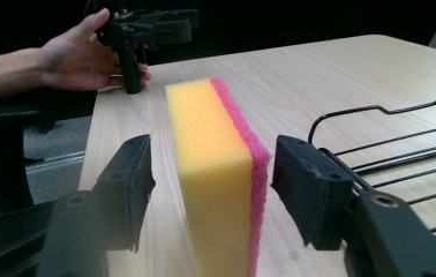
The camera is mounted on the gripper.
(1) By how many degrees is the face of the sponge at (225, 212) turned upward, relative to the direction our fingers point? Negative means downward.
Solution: -15
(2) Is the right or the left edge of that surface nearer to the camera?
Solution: The left edge
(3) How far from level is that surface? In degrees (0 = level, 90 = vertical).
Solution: 88 degrees
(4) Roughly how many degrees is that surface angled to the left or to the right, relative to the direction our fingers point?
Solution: To the right by 6 degrees
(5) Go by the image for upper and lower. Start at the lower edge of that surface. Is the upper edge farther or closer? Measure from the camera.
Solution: Closer
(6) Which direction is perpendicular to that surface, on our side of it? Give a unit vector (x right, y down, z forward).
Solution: x=0.19, y=0.54, z=-0.82
